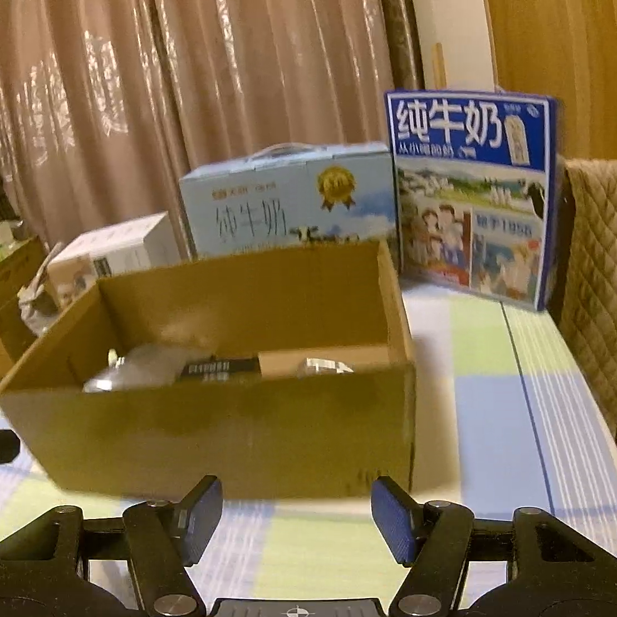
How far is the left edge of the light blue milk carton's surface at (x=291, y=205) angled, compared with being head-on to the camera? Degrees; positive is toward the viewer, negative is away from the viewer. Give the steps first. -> Normal (right, down, forward): (-0.06, 0.48, -0.88)
Result: -6
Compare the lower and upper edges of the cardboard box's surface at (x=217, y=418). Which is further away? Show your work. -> Normal (right, down, forward): (-0.06, 0.50, -0.87)
Result: the lower edge
